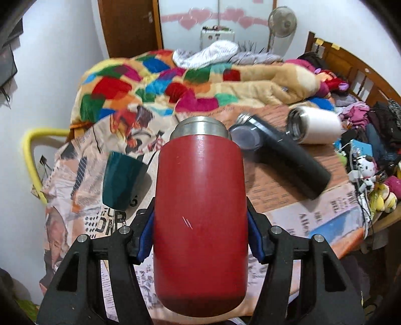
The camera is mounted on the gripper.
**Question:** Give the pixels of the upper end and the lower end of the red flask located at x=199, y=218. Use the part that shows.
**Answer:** x=199, y=116 and x=200, y=316

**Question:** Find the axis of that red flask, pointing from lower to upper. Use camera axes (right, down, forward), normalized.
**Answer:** (0.00, -0.93, 0.37)

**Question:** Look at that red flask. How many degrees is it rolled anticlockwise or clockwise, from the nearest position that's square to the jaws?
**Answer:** 0 degrees

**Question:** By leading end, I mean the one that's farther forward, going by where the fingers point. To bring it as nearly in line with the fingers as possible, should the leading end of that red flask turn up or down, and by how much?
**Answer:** Turn it 53 degrees down

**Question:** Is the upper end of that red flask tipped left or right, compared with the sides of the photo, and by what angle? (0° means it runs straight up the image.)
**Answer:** 0 degrees

